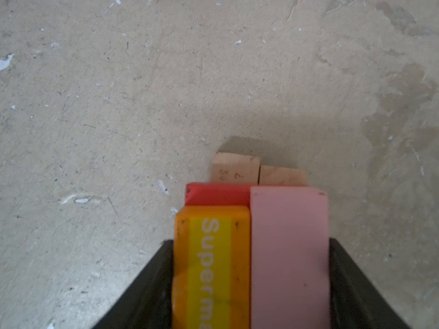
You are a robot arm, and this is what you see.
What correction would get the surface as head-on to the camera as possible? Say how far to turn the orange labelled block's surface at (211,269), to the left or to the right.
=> turn it to the right by 4°
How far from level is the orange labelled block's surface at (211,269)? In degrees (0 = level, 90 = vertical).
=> 2°
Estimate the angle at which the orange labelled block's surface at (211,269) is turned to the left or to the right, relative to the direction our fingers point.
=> to the right by 4°
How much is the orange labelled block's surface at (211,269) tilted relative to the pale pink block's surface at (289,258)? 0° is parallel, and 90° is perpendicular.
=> 2°
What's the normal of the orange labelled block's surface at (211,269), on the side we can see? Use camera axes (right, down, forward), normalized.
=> [-0.05, 0.00, -1.00]
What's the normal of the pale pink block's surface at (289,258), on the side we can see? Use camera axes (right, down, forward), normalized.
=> [-0.07, 0.01, -1.00]
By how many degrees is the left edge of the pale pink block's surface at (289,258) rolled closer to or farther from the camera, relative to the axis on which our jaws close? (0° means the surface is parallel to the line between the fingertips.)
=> closer to the camera by 2°
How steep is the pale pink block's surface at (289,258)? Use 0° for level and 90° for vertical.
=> 1°
